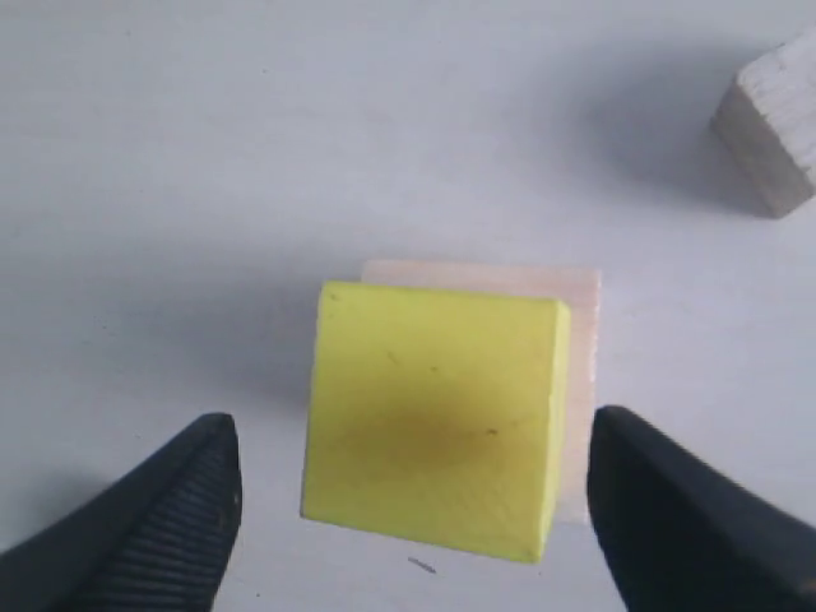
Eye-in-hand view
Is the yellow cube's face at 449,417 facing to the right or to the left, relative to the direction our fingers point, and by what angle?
left by 18°
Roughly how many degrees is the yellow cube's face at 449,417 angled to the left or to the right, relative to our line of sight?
left by 12°
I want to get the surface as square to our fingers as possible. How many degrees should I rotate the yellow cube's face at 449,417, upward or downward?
turn it down by 25°
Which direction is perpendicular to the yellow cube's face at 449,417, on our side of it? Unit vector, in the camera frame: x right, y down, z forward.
[-0.26, -0.04, -0.96]
